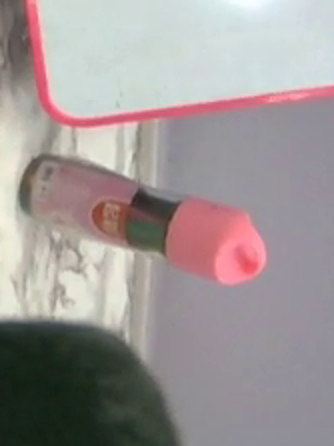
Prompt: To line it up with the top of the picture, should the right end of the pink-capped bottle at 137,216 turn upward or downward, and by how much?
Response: turn it 19° up

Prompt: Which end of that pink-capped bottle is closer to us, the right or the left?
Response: right

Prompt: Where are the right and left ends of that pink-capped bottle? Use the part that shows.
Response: 266,259 and 22,177

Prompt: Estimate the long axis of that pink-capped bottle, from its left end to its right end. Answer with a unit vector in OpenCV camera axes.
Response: x=0.89, y=0.29, z=-0.36

